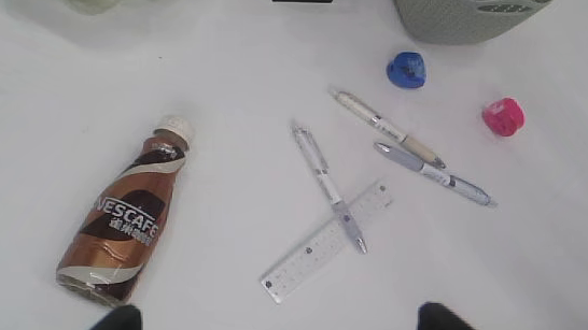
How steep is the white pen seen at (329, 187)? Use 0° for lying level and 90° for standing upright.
0 degrees
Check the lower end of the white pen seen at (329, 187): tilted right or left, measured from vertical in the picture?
Right
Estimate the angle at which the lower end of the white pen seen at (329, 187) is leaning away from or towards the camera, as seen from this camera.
6 degrees towards
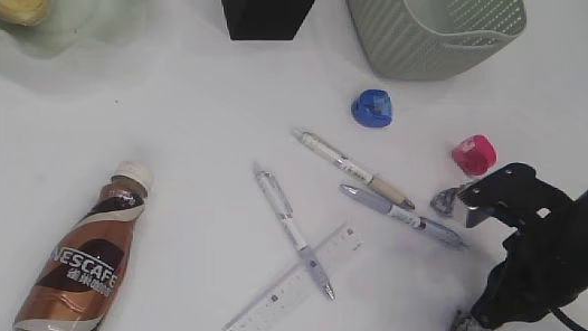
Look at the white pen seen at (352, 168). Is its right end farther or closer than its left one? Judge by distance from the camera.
Farther
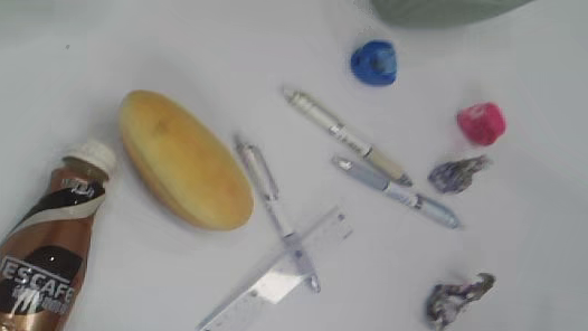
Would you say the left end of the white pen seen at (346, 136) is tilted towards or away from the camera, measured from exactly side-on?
Towards
